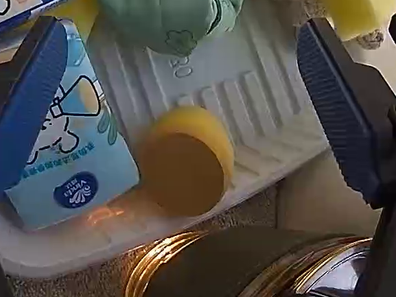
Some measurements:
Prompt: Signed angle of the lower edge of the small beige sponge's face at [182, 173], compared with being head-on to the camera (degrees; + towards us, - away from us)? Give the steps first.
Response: Normal (right, down, forward): [-0.22, 0.24, -0.95]
Result: -18

